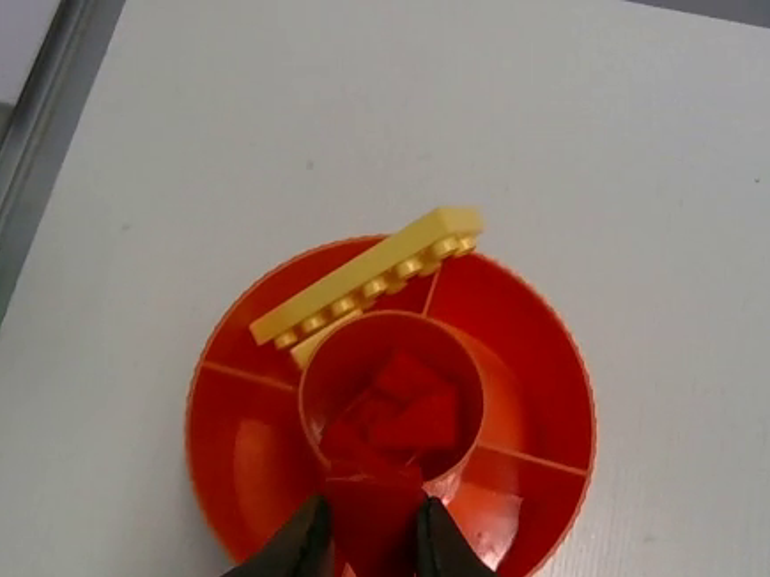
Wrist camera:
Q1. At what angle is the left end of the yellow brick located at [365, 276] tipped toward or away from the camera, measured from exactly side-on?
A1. 28 degrees away

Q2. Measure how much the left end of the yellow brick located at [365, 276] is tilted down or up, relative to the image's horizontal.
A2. 27 degrees down

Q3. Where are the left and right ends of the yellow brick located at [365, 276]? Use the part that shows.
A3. [252, 334] and [480, 217]

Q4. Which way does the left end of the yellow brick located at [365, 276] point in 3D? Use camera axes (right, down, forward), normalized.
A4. x=-0.81, y=0.40, z=0.43

